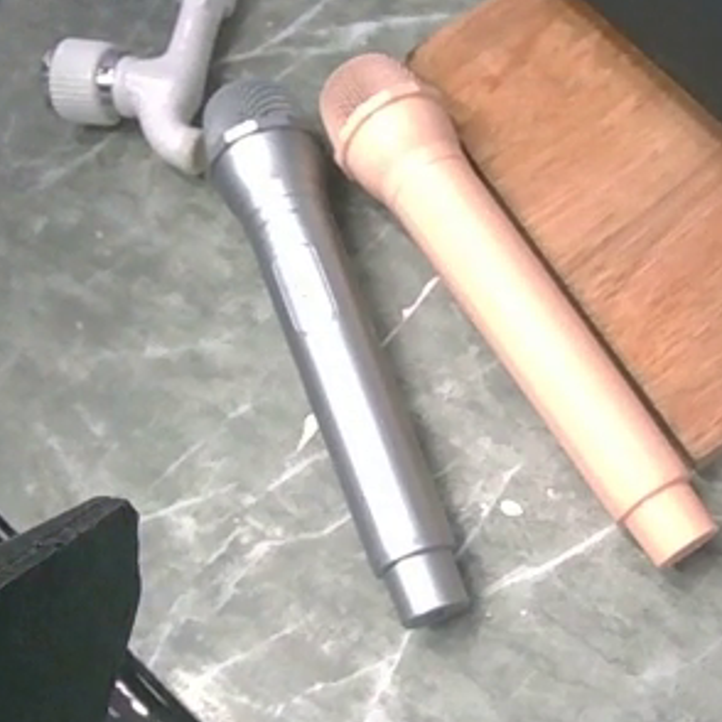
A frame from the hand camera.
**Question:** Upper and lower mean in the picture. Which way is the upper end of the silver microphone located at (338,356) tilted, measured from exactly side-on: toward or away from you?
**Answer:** away

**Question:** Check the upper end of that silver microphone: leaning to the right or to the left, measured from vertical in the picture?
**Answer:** left

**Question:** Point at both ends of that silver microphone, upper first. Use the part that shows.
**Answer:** (236,81) and (438,621)

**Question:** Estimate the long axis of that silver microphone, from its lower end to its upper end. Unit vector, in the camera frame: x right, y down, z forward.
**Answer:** (-0.33, -0.86, 0.38)

